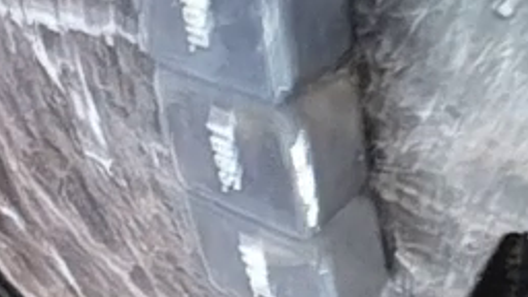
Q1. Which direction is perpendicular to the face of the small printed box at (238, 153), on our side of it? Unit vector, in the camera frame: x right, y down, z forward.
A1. [-0.66, 0.47, -0.59]

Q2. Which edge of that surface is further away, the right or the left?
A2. the left edge

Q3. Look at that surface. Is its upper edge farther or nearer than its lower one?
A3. nearer

